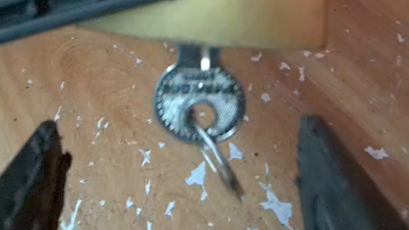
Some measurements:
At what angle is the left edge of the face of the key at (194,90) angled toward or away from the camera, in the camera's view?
9° away

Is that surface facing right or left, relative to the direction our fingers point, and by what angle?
11° left

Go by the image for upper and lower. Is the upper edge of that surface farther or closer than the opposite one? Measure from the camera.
closer

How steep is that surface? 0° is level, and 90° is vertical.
50°

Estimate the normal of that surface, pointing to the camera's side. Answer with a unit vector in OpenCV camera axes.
(-0.12, 0.52, -0.85)

